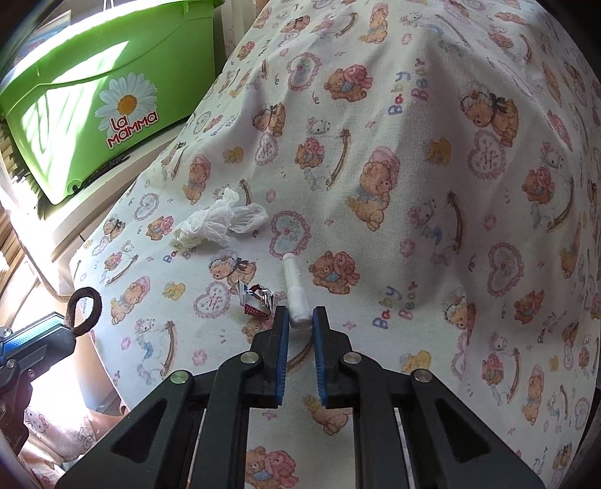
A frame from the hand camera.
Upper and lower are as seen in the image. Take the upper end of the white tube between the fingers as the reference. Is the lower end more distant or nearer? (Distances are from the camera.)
nearer
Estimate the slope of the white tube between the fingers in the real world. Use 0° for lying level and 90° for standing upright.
12 degrees
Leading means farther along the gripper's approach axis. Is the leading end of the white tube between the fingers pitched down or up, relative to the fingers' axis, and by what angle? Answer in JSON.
{"direction": "up", "degrees": 24}
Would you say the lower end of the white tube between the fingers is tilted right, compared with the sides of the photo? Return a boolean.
true
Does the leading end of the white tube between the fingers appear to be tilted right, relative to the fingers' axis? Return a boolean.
false
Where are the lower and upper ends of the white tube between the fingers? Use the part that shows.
303,329 and 287,253
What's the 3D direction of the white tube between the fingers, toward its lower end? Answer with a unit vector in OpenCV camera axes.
x=0.16, y=0.58, z=-0.80
